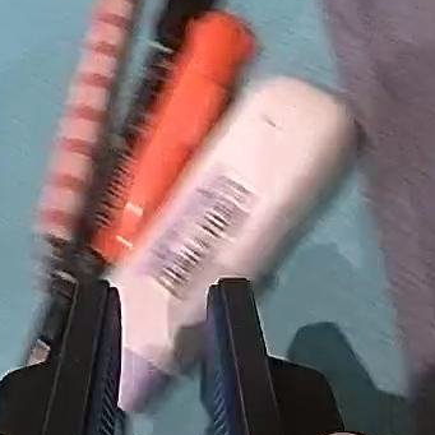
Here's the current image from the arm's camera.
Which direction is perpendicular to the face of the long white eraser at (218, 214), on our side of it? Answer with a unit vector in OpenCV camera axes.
x=-0.39, y=-0.29, z=-0.88
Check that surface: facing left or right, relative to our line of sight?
Left.
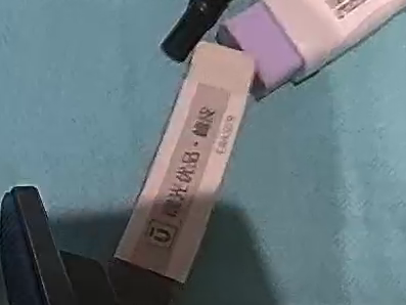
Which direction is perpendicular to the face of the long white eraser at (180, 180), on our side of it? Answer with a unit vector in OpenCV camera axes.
x=0.09, y=-0.34, z=-0.94
